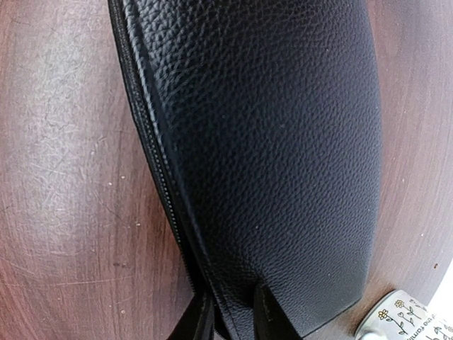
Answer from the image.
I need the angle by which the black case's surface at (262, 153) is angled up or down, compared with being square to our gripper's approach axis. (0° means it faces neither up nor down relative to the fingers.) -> 9° up
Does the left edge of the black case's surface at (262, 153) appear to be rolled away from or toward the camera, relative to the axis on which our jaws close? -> toward
